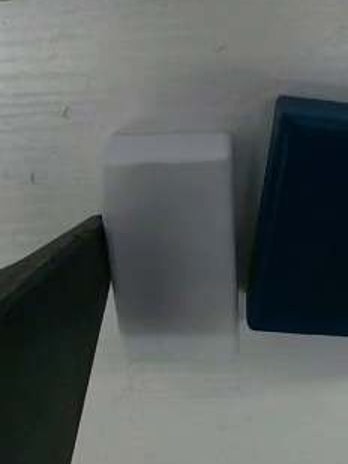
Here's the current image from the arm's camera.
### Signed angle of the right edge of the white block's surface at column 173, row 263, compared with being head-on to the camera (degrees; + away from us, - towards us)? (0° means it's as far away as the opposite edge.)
-7

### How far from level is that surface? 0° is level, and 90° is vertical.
1 degree

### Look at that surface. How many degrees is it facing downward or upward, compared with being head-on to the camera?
down by 34 degrees

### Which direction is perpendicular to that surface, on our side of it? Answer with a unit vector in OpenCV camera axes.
(-0.11, 0.52, -0.85)

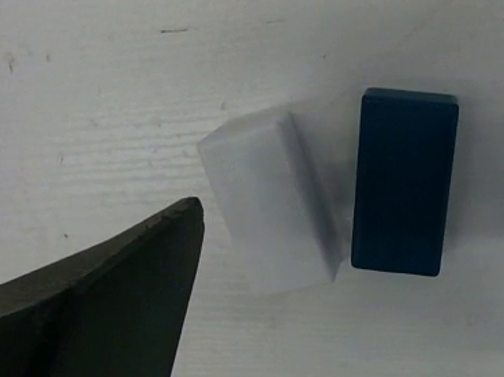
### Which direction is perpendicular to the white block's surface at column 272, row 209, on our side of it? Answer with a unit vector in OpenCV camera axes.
(-0.25, 0.34, -0.91)

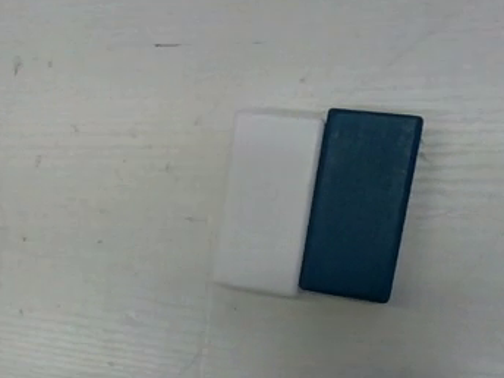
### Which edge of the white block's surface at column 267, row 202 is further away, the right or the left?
left

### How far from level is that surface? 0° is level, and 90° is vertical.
1 degree

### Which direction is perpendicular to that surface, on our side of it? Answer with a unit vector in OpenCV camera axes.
(-0.21, -0.10, -0.97)

